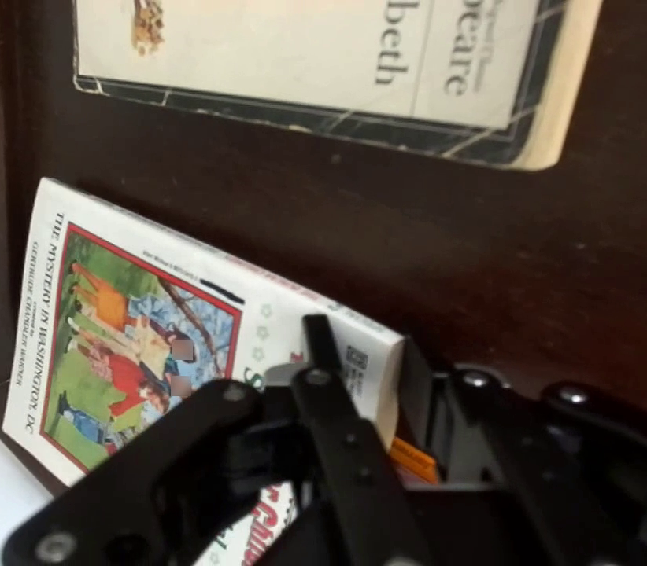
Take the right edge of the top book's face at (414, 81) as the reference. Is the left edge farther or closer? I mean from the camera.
farther
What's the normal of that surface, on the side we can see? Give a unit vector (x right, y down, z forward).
[-0.62, 0.21, -0.76]
